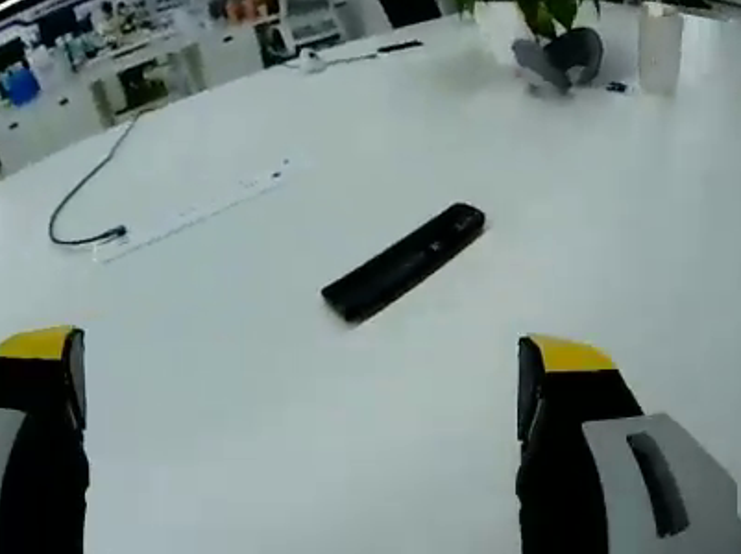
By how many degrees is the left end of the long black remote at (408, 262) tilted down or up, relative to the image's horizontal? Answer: down by 34 degrees
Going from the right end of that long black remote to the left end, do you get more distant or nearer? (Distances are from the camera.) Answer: nearer
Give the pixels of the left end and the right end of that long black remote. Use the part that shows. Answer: (332, 311) and (480, 209)
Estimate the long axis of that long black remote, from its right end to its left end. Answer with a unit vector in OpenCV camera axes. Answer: x=-0.79, y=0.50, z=-0.35
